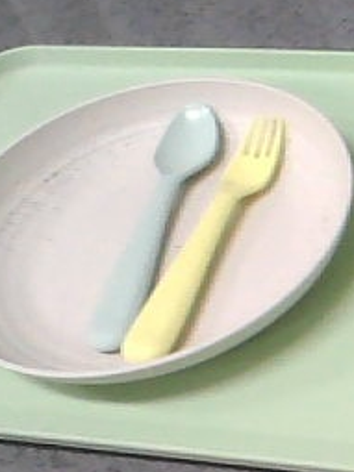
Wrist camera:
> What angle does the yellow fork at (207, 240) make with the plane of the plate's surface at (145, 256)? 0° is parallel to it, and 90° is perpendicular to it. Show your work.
Ends: lower (135, 364); upper (278, 119)
Axis, upper to lower (right, down, forward): x=-0.42, y=0.70, z=-0.58
Other normal: x=-0.30, y=-0.71, z=-0.64
Result: 1 degree
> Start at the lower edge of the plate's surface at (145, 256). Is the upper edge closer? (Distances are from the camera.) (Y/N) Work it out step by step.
Normal (right, down, forward): x=-0.30, y=-0.71, z=-0.64
Result: N
